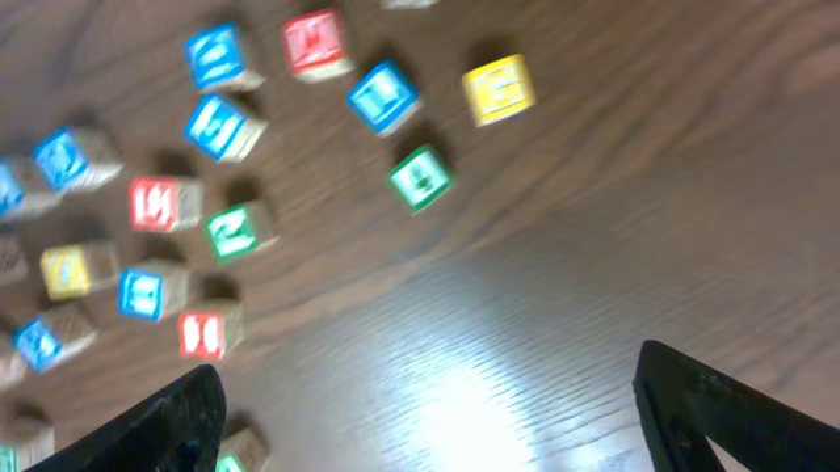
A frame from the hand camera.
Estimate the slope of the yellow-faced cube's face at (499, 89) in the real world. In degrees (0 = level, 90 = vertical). 2°
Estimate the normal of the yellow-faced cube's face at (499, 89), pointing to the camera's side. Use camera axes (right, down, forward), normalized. (-0.09, 0.20, -0.98)
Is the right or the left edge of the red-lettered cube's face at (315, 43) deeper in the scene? left
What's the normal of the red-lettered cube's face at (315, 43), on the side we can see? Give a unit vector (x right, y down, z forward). (-0.09, 0.18, -0.98)
